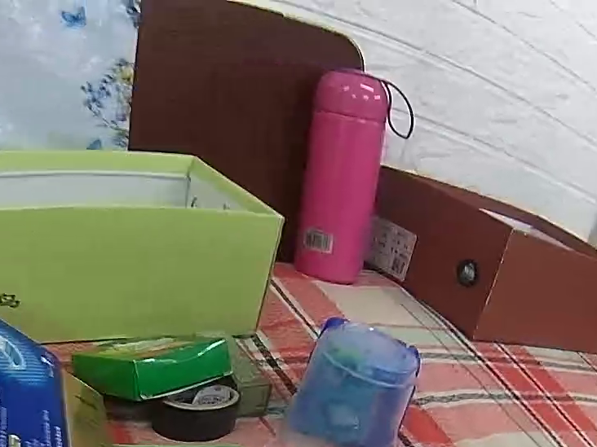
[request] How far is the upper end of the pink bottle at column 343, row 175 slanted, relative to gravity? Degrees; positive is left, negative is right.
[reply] 5
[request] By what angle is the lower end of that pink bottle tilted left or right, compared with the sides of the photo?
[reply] left by 9 deg
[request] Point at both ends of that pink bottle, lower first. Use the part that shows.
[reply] column 326, row 280 and column 357, row 71
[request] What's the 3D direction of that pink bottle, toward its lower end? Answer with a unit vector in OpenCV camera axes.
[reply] x=-0.16, y=0.97, z=0.17
